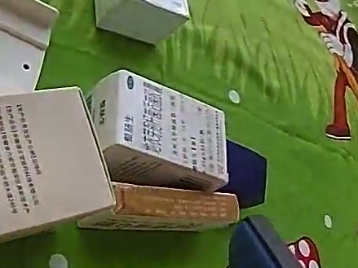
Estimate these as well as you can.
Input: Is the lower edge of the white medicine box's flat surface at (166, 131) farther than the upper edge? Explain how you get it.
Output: Normal (right, down, forward): x=0.63, y=-0.36, z=-0.69
Result: no
